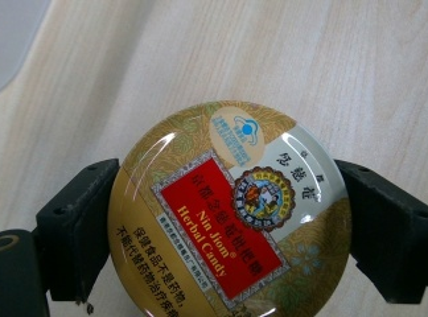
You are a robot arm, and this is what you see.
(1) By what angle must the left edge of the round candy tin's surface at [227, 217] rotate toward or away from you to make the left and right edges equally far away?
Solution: Turn it away from me by 5 deg
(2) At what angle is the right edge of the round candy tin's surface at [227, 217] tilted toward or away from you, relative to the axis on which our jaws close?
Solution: Toward by 1 deg
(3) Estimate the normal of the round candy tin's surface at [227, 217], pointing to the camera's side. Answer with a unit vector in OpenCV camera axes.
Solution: x=0.04, y=-0.10, z=-0.99
